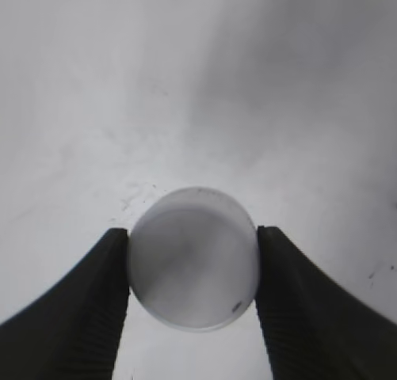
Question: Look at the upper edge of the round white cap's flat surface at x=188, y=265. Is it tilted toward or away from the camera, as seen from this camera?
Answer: Toward

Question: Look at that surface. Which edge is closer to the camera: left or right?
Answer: Right

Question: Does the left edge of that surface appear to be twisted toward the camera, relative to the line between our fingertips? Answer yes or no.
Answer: No

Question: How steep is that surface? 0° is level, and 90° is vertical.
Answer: 13 deg

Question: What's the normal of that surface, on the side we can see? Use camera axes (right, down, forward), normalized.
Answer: x=-0.13, y=0.11, z=-0.98

